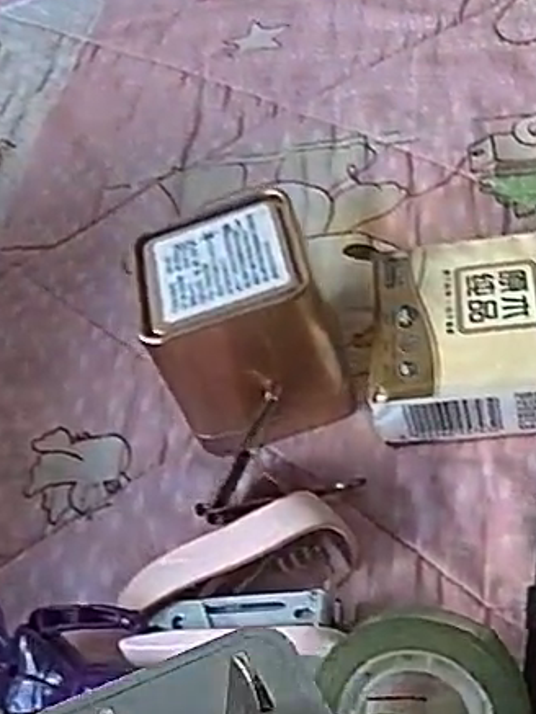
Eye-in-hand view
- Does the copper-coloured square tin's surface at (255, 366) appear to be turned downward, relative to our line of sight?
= Yes
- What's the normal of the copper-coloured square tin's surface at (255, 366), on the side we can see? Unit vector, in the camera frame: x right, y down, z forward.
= (0.13, 0.66, -0.74)
